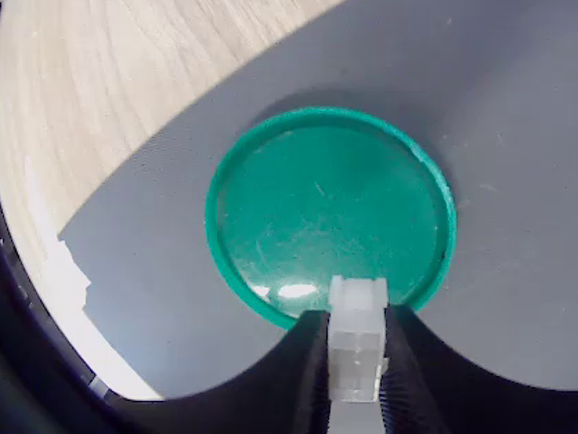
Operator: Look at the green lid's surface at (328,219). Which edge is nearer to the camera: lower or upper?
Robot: the upper edge
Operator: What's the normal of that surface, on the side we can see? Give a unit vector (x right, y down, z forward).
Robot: (-0.15, 0.26, -0.95)
